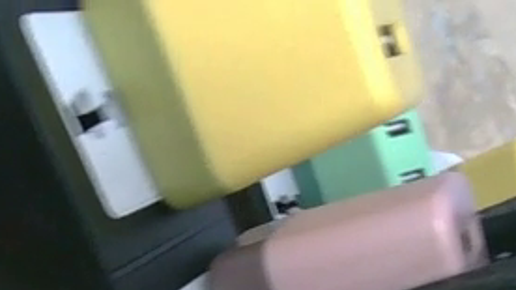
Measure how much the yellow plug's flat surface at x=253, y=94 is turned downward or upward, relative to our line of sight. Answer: 4° down.
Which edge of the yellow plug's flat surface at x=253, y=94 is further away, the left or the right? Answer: Left.
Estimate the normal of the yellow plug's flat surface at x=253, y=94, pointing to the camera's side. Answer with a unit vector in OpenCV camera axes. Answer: (-0.22, 0.12, -0.97)
